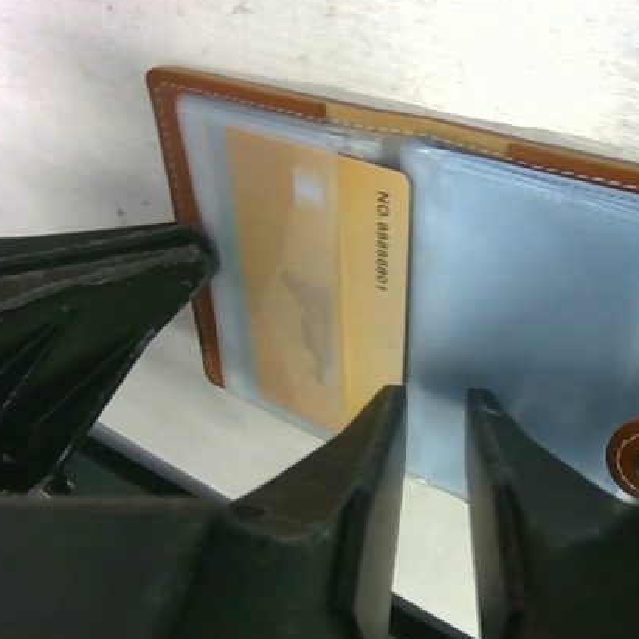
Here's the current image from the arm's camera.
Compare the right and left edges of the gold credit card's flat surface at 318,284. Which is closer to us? Right.
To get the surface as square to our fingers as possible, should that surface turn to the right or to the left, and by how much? Turn it right by 30°.
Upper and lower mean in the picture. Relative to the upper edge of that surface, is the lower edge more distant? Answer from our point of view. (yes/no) Yes.
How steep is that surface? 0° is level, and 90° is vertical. 2°.
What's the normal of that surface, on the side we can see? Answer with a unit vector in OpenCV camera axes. x=-0.62, y=0.44, z=-0.65
